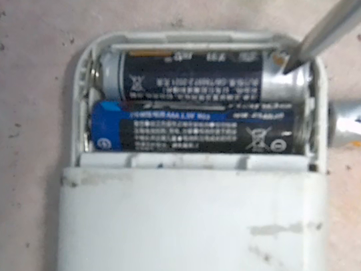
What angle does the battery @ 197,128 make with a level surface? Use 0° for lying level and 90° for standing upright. 1 degree
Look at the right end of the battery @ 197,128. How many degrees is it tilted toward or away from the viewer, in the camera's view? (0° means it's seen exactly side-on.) Toward the viewer by 2 degrees
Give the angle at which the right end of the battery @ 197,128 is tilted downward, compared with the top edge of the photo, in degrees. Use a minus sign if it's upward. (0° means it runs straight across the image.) 1
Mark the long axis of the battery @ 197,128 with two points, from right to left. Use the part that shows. 306,131 and 89,126
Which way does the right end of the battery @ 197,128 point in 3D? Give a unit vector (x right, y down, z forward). [1.00, 0.02, -0.07]
